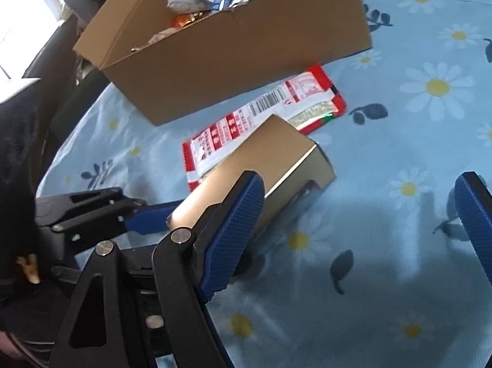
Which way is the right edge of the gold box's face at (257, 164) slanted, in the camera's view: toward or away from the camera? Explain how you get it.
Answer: Normal (right, down, forward): x=-0.53, y=-0.41, z=-0.74
Result: Toward the camera
